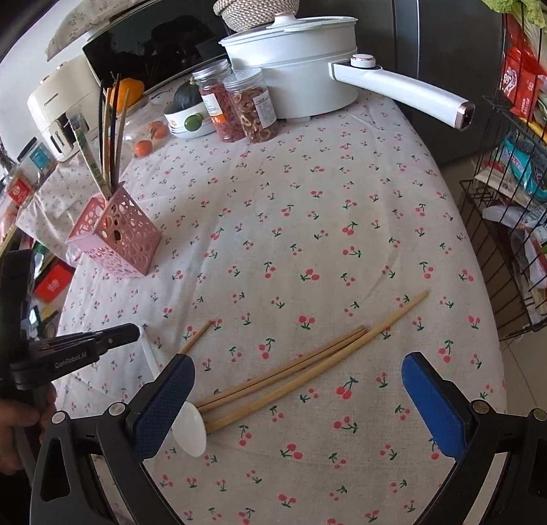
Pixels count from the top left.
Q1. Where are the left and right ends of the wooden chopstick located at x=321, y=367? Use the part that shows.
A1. x=205, y=430 and x=429, y=290

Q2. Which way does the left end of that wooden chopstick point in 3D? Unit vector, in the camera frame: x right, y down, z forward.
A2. (-0.86, 0.51, -0.05)

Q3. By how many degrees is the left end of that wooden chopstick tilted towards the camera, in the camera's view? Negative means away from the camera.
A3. 0

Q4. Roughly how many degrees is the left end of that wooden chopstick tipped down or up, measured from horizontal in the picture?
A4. 32° down.

